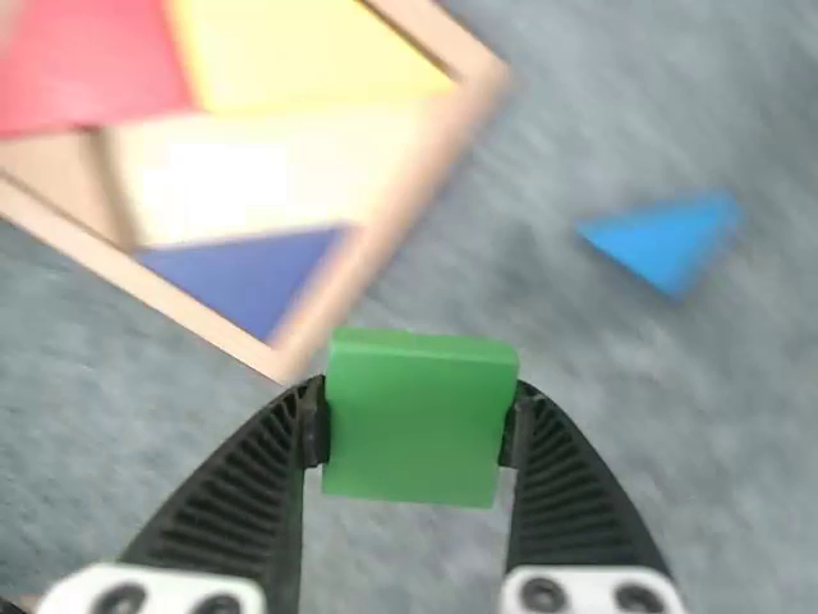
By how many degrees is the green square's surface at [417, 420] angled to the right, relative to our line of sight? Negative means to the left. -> 0
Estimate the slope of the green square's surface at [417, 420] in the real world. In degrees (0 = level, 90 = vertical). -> 3°
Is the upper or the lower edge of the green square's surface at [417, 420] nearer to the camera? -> Upper
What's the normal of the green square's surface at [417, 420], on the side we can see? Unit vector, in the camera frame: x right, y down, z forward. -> [-0.01, 0.31, -0.95]
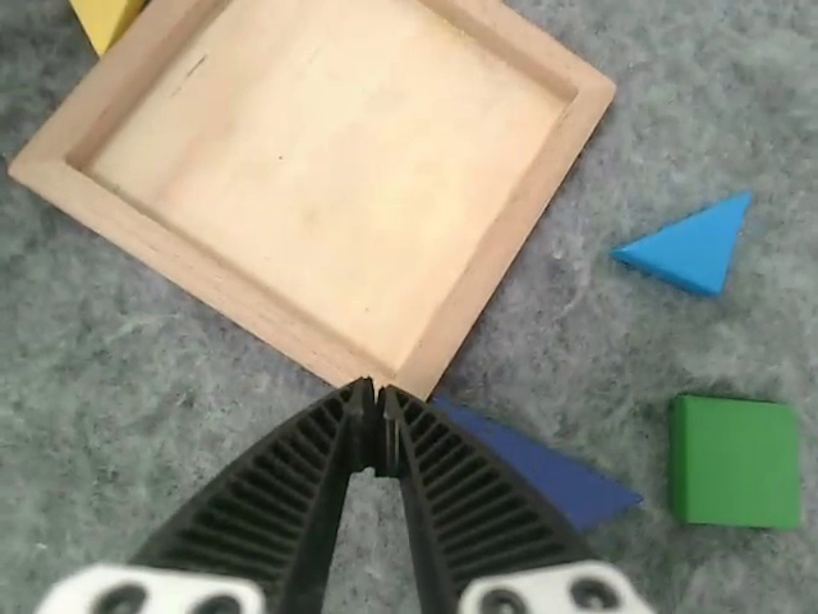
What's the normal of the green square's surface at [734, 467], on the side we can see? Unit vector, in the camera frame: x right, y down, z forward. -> [0.10, -0.12, -0.99]
